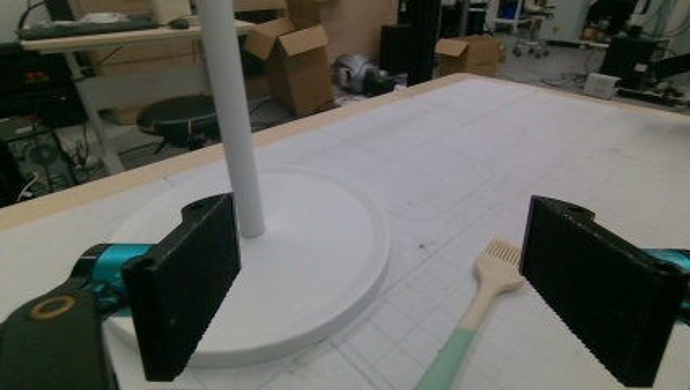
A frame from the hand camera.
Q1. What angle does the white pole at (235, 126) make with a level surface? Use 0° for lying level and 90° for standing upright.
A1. 88°.

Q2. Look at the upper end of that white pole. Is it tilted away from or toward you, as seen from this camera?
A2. Toward me.

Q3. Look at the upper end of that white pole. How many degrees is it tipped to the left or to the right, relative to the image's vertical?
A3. 9° to the left.

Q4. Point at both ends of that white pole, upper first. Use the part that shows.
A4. (214, 0) and (253, 236)

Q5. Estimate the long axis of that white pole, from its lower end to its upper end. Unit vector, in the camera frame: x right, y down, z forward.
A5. x=0.00, y=-0.86, z=-0.50

